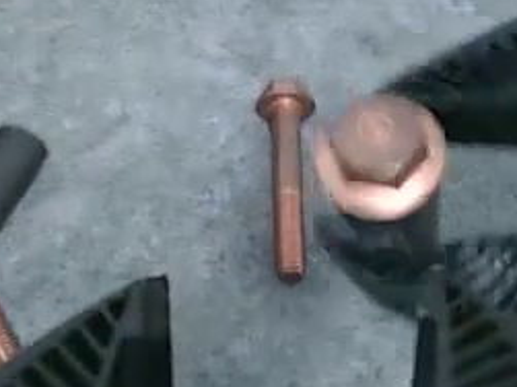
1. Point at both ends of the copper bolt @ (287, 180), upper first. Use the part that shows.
(284, 79) and (290, 283)
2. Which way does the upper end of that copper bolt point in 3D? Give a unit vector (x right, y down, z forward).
[-0.01, -0.85, 0.53]
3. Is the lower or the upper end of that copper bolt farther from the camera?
The upper end.
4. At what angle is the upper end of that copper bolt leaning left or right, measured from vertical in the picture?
Left by 2 degrees.
